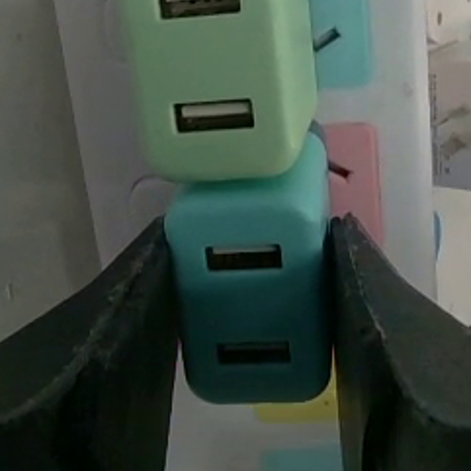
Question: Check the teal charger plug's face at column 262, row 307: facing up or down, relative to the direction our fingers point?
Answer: up

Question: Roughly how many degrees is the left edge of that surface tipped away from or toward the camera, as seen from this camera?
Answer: away by 4°

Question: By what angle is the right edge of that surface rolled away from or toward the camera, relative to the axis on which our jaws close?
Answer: toward by 2°

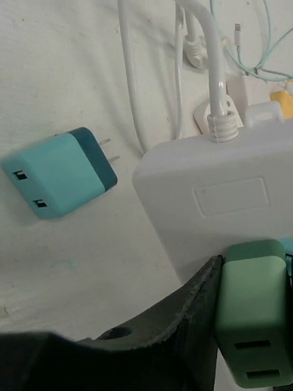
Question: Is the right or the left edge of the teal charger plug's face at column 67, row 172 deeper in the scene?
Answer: right

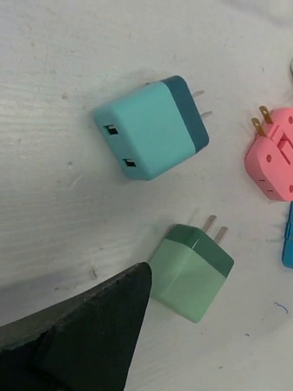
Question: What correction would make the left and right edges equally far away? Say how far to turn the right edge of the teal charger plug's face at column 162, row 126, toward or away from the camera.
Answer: turn it toward the camera by 28°

